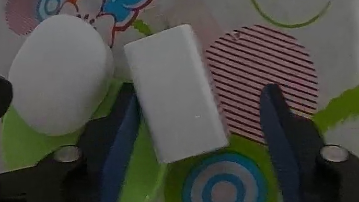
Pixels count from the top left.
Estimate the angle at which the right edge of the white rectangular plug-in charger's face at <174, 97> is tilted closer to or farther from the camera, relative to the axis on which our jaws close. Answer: Closer by 7 degrees.
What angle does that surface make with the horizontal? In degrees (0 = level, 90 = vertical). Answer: 2 degrees.
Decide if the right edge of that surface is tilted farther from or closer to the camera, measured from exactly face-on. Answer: Closer.
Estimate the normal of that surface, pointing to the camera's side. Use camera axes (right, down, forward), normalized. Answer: (-0.17, -0.03, -0.98)
